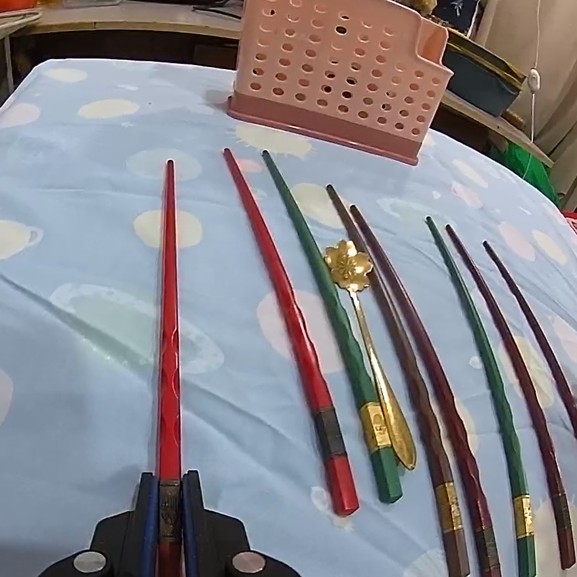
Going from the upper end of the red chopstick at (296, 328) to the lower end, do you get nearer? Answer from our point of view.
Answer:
yep
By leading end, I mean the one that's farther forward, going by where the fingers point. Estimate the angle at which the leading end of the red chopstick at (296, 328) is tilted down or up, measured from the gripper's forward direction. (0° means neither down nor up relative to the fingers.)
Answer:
up by 44°
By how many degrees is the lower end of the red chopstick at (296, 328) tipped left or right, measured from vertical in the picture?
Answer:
right by 19°
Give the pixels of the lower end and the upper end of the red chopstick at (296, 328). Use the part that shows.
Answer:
(347, 514) and (224, 148)
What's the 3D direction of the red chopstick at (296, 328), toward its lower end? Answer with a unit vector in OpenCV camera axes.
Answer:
x=0.27, y=0.72, z=-0.64
